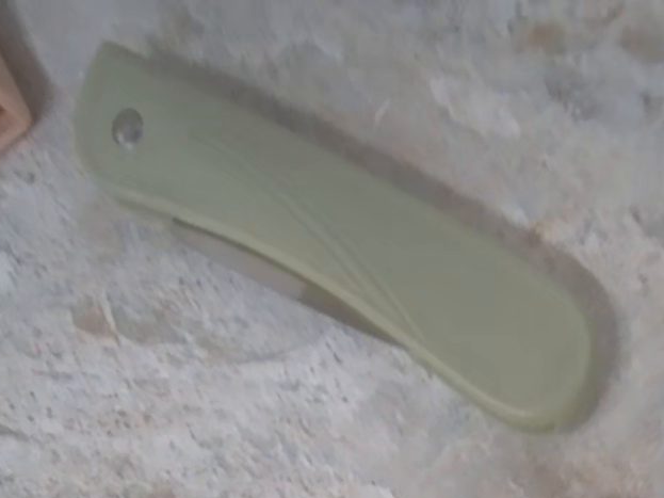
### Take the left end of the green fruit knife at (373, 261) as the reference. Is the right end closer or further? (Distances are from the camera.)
closer

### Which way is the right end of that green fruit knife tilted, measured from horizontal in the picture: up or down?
down

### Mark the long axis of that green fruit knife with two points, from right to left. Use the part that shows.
(598, 386) and (77, 99)

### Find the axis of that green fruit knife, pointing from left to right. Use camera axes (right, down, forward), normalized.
(0.78, 0.33, -0.53)

